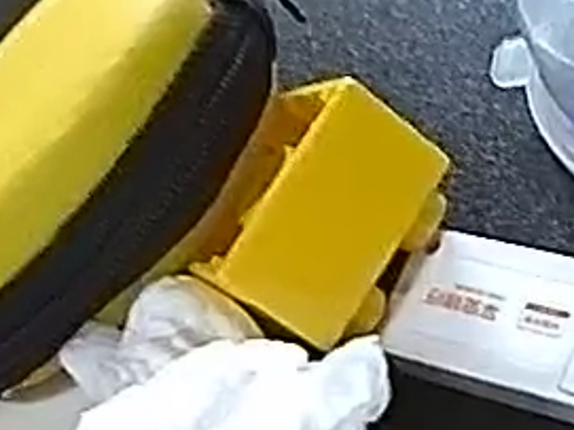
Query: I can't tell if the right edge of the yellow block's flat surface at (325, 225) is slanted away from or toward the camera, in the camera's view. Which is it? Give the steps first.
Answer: Normal (right, down, forward): [0.31, 0.03, -0.95]
Result: away from the camera
